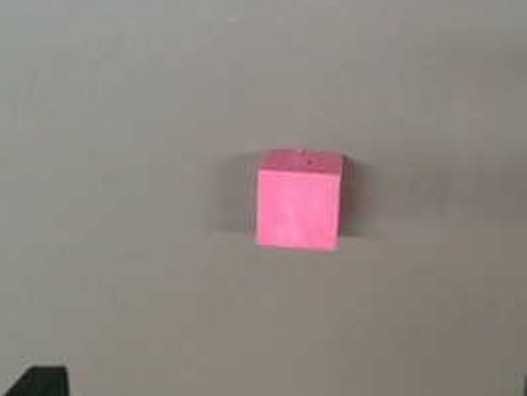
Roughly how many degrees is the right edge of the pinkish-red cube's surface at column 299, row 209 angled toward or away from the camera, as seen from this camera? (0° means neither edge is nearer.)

Toward the camera by 5°

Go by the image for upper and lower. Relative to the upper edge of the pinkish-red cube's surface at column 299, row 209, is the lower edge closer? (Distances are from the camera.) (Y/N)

N

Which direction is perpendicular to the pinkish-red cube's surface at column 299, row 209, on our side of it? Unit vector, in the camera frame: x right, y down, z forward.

[-0.12, 0.32, -0.94]

